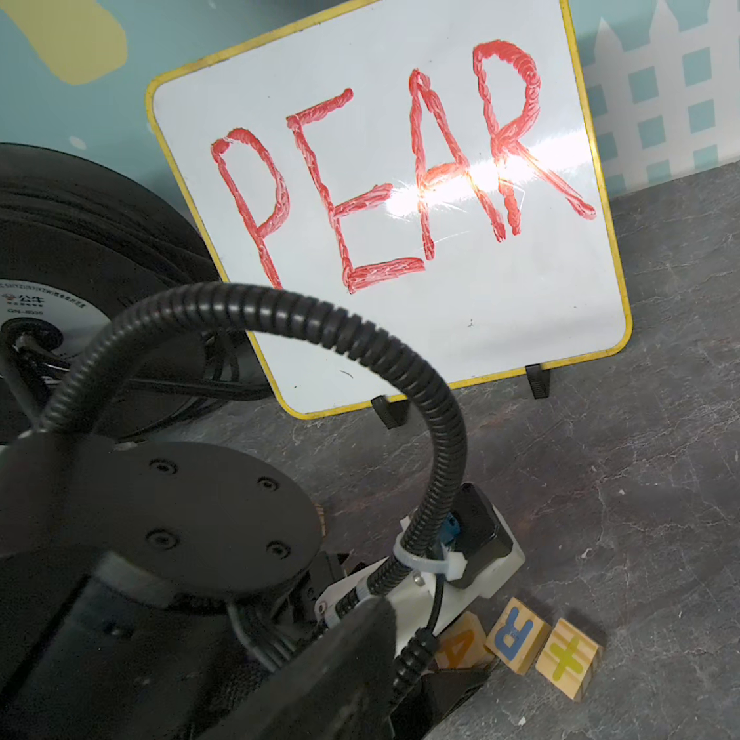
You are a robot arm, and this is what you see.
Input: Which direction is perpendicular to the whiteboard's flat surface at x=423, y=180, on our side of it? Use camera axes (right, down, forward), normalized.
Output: [-0.53, 0.31, -0.79]
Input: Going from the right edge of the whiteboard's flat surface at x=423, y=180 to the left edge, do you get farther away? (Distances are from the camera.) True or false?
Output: True
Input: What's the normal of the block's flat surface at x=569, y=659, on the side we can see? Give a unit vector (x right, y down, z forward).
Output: [-0.58, -0.59, -0.56]
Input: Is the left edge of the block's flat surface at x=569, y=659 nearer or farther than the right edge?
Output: Farther
